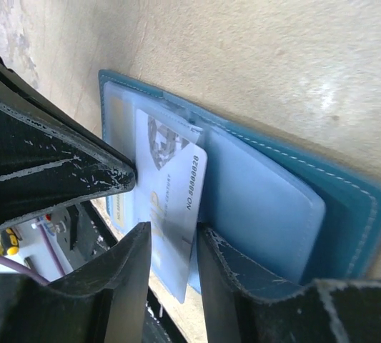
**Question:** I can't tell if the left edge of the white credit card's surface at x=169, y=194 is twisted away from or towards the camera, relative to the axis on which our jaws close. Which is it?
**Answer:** away from the camera

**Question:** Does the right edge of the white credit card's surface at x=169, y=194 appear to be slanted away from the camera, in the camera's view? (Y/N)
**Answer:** N

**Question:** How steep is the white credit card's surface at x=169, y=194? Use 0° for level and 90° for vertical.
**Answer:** 3 deg

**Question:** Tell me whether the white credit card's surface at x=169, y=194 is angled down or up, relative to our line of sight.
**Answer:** down

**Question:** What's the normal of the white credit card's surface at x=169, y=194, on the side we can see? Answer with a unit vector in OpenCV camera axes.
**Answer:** (-0.77, 0.26, -0.59)

